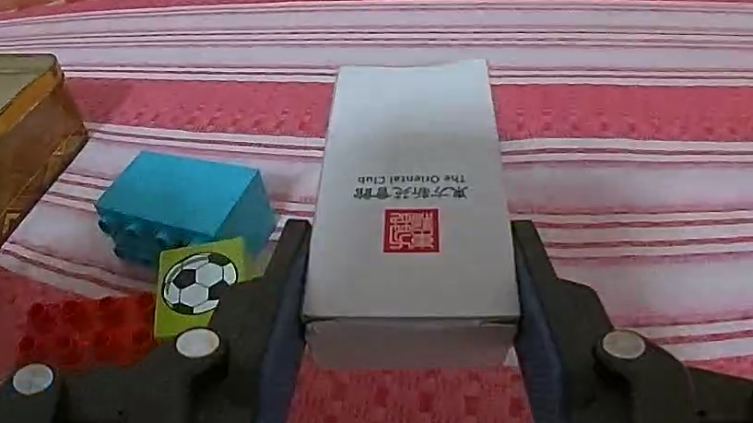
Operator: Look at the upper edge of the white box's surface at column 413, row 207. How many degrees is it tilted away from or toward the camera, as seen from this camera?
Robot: away from the camera by 37 deg
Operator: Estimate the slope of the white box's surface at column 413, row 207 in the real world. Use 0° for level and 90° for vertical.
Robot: 9 deg
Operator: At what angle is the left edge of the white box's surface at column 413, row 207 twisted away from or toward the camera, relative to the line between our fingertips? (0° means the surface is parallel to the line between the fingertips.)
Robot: away from the camera by 3 deg
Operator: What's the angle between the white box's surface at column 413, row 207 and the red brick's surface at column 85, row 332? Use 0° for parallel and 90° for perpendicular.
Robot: 8 deg
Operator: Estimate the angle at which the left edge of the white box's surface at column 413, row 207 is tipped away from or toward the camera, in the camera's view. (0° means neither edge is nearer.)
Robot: away from the camera by 2 deg
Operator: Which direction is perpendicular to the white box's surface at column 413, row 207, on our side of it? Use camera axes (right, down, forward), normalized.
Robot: x=-0.08, y=-0.60, z=-0.80
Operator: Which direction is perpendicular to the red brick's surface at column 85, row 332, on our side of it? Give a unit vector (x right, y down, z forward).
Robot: x=-0.10, y=-0.70, z=-0.71
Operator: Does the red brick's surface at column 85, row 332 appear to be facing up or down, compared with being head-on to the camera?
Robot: up
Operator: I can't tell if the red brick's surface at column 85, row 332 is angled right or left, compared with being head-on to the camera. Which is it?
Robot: left
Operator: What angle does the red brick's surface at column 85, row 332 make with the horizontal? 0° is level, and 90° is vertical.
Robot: 2 deg
